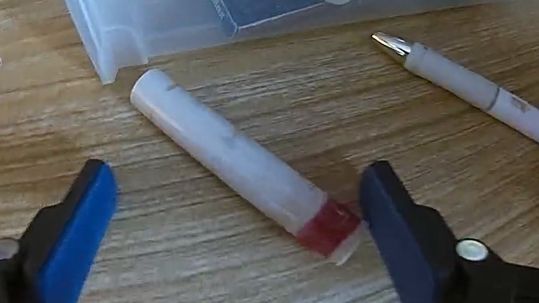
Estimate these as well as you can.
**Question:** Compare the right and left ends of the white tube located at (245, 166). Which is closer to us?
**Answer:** right

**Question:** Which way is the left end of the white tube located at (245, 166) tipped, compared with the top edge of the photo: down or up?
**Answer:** up

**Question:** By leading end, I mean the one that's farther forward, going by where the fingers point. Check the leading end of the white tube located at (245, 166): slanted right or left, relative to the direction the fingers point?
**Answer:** left

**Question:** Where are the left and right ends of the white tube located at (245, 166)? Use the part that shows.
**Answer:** (138, 79) and (355, 248)

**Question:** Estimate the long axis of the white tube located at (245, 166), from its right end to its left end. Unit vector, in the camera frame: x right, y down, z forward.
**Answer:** x=-0.79, y=-0.59, z=0.19

